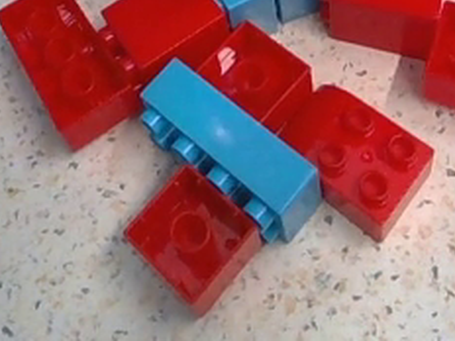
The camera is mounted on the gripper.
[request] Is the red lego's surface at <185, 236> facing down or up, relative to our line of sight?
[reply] up
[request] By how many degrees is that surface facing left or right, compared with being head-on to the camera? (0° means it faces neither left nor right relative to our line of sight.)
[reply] 5 deg left
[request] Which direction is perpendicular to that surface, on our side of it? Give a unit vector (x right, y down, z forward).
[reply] x=-0.04, y=-0.36, z=-0.93
